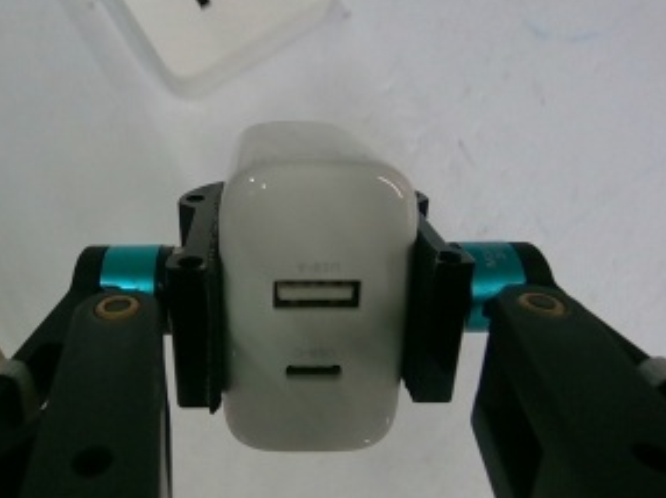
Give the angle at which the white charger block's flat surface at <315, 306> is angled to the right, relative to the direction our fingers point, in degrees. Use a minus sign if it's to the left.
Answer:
-1
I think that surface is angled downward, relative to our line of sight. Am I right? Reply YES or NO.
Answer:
YES
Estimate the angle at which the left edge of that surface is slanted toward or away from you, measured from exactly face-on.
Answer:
7 degrees toward
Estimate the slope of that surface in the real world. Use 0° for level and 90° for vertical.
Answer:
19 degrees
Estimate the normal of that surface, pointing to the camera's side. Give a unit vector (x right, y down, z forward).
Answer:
[0.14, 0.32, -0.94]
